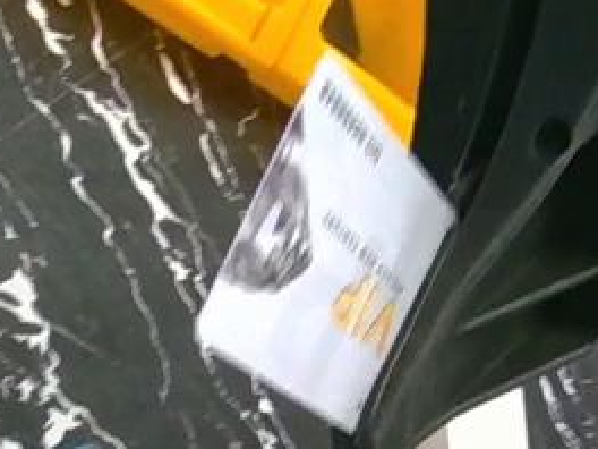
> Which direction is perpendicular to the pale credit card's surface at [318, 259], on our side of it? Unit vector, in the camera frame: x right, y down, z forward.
(0.77, 0.24, -0.59)
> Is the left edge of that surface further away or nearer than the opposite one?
nearer
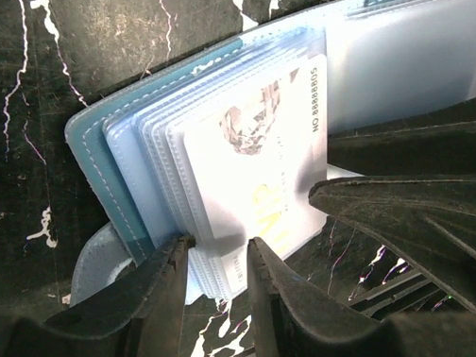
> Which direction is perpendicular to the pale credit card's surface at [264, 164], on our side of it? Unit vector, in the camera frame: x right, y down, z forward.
(0.60, 0.46, -0.66)
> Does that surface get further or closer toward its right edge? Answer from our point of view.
further
